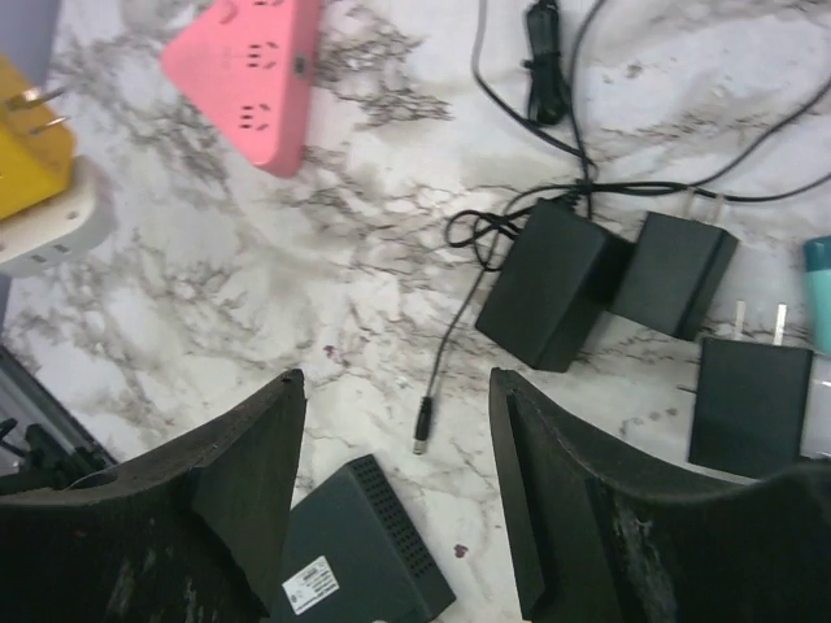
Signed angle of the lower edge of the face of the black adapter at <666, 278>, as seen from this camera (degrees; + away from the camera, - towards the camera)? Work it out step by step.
Normal (right, down, forward): x=-0.57, y=-0.02, z=-0.82
Result: -4
